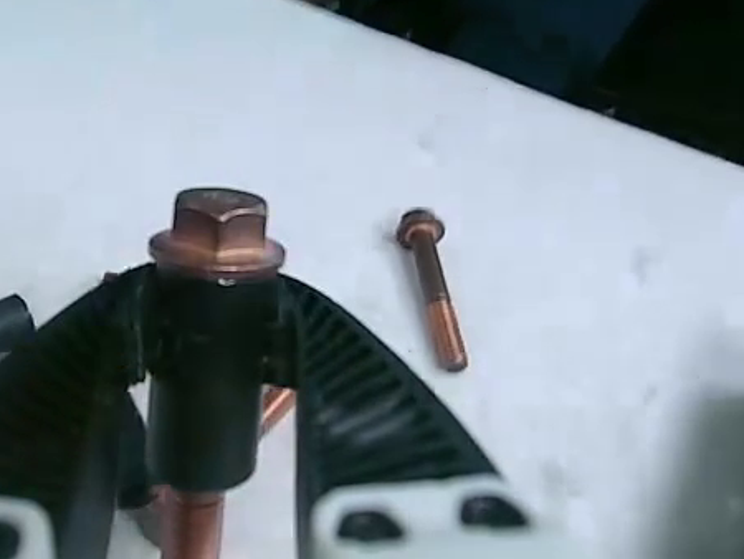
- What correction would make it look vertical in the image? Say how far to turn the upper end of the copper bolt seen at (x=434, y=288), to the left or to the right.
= Turn it to the right by 15°
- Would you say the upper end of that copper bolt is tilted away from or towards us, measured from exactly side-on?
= Away from us
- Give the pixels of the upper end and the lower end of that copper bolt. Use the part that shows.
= (x=413, y=209) and (x=456, y=371)
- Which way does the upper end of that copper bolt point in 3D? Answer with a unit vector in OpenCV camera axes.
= x=-0.12, y=-0.75, z=0.66
